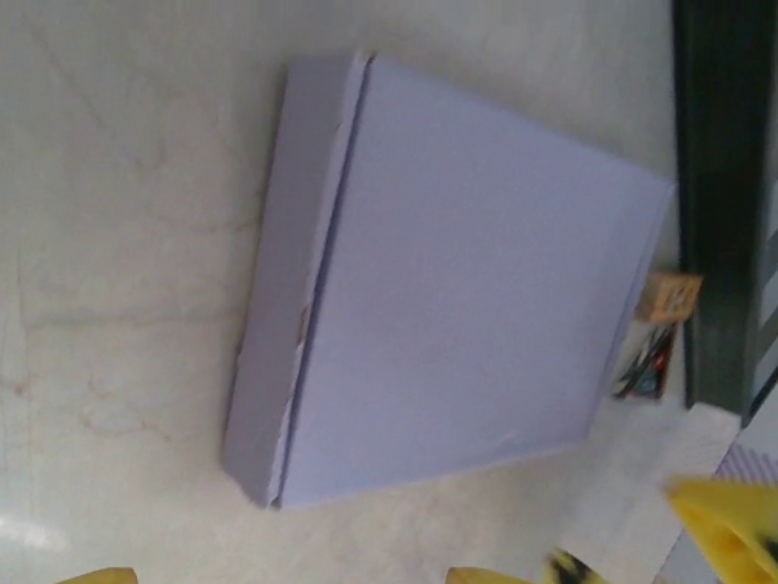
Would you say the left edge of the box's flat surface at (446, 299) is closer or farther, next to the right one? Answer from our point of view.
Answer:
Closer
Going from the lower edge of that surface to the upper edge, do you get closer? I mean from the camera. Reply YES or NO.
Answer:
YES
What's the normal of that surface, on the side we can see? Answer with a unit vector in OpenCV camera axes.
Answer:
x=0.70, y=0.24, z=-0.67
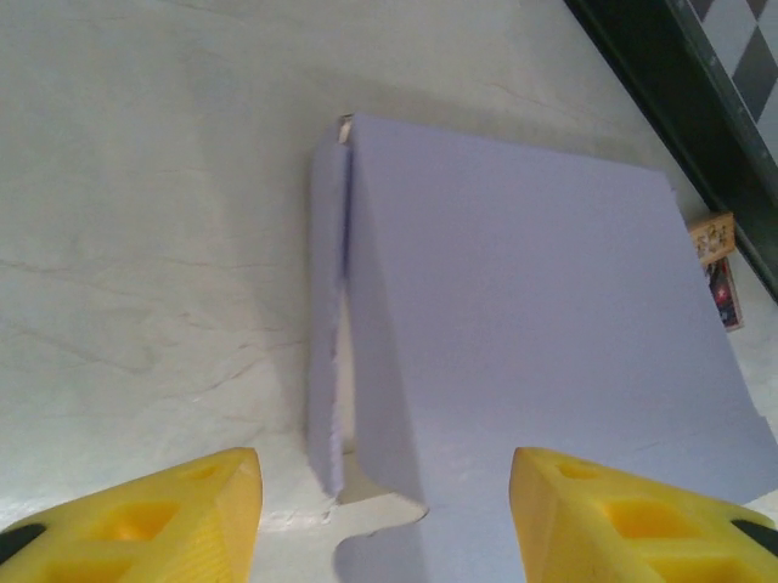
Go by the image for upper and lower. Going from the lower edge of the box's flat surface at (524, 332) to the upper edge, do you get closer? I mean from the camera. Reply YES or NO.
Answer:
NO
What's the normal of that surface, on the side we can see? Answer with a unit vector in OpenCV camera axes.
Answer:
x=0.47, y=-0.34, z=-0.82
